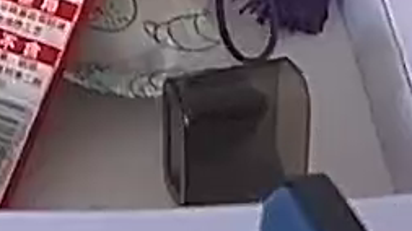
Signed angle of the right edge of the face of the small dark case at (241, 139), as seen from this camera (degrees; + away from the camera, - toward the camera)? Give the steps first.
Normal (right, down, forward): (0.42, 0.19, -0.89)
Result: 28
